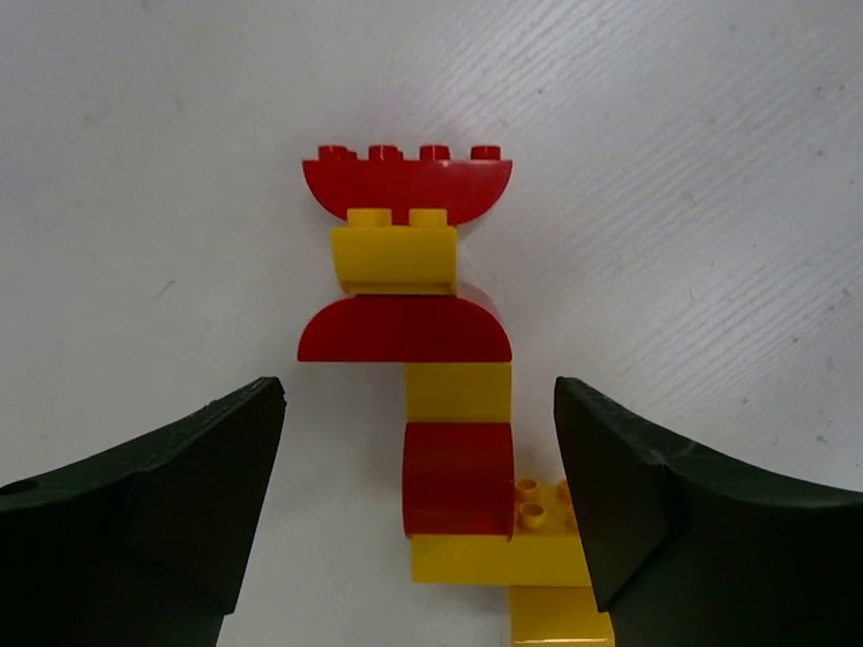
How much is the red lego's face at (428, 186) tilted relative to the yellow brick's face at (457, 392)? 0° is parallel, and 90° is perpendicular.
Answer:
7 degrees
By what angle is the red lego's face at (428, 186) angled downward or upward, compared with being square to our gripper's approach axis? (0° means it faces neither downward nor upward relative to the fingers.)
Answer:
33 degrees upward
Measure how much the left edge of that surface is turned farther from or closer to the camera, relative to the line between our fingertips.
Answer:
4 degrees closer to the camera
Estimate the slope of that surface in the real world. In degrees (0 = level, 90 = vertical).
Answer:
7 degrees
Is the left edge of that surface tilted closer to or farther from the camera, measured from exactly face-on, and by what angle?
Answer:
3 degrees closer to the camera
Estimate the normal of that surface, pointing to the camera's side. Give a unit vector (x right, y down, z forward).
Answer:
(0.06, 0.29, -0.96)
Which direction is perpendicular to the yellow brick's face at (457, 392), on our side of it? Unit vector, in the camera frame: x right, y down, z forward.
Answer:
(-0.04, 0.35, -0.94)
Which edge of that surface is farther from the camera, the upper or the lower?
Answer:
the lower edge
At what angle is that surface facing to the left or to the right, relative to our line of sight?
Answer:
0 degrees
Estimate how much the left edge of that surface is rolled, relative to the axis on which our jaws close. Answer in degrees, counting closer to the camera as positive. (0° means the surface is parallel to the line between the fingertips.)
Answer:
-2
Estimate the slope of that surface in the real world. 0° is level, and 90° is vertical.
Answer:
7 degrees
